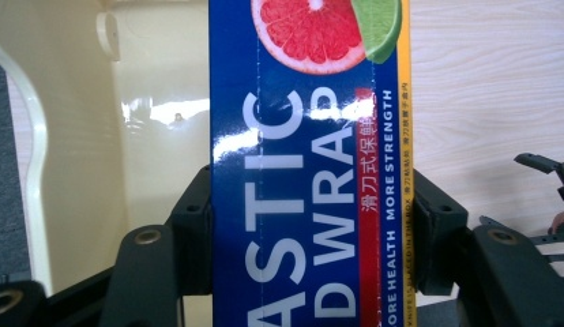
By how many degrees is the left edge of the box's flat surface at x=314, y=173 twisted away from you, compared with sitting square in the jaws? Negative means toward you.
-2

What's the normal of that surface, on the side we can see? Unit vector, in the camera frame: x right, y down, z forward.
x=0.06, y=-0.02, z=-1.00

